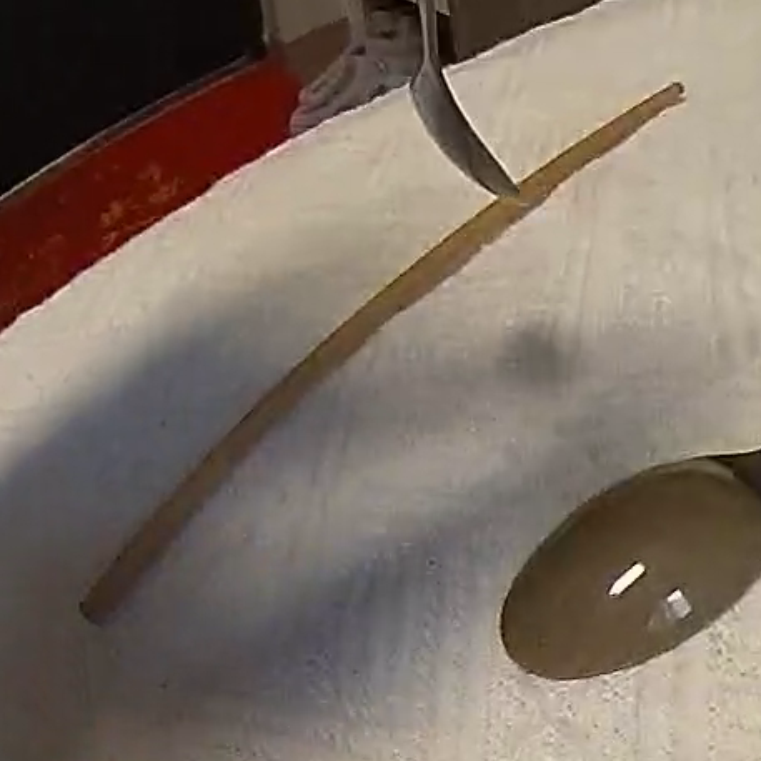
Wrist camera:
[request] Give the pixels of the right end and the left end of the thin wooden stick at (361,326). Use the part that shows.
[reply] (683,87) and (84,615)
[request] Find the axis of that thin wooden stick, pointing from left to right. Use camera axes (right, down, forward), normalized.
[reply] [0.67, -0.60, 0.43]
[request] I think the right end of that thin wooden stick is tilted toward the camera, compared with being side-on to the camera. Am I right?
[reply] no
